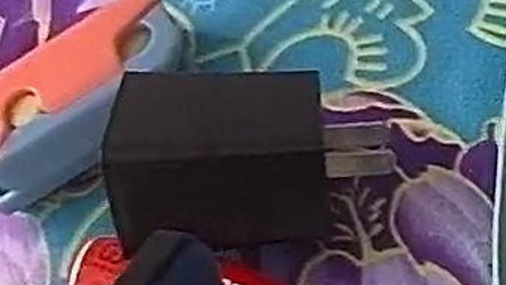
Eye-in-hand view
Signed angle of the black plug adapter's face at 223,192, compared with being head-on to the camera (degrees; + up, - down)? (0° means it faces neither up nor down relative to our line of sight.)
-29
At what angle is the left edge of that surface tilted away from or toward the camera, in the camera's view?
1° toward.
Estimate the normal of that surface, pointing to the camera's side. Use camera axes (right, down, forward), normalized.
(0.04, 0.43, -0.90)
